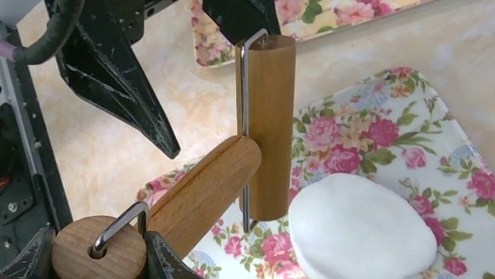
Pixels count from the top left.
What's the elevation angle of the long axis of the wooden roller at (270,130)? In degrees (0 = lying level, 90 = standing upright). 37°
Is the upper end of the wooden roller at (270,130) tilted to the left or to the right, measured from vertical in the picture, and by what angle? 1° left
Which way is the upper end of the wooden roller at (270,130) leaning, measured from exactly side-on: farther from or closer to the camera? closer
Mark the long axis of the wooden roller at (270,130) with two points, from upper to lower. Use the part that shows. (268,35) and (272,221)
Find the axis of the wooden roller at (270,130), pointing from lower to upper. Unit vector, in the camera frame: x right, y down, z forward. (-0.05, -0.95, -0.30)
